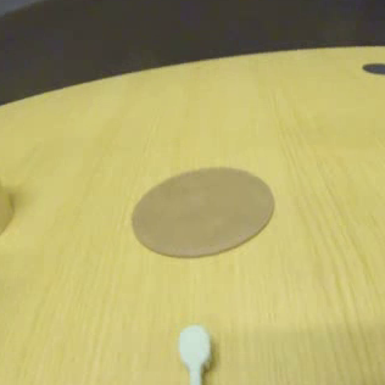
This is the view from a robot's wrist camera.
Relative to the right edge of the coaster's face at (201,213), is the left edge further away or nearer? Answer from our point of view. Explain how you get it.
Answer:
Normal (right, down, forward): (-0.19, -0.81, -0.56)
Result: further away
